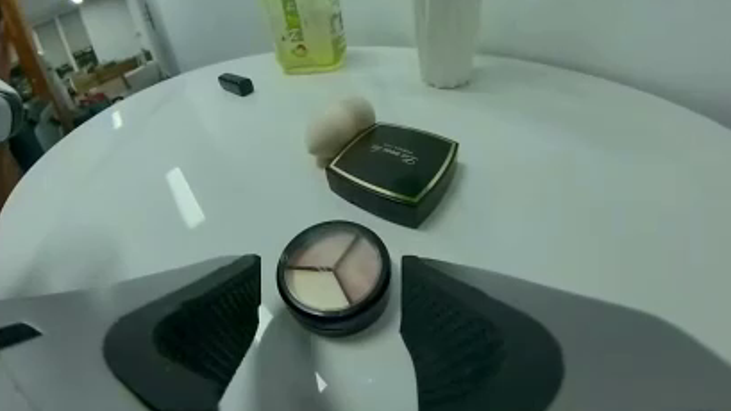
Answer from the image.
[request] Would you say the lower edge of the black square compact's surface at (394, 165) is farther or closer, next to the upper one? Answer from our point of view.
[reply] closer
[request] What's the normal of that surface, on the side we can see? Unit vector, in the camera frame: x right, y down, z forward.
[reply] x=-0.09, y=-0.65, z=-0.75
